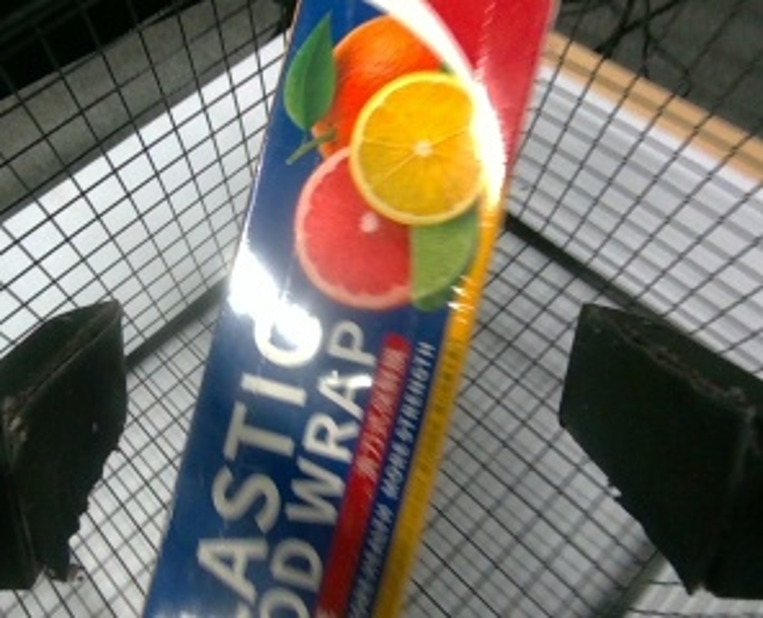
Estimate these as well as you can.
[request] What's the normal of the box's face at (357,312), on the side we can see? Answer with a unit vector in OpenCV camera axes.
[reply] [0.06, -0.06, -1.00]
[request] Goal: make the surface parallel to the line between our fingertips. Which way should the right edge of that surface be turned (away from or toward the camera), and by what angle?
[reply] Turn it 6 degrees away from the camera
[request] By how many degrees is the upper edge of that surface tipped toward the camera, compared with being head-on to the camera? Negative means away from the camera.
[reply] -3
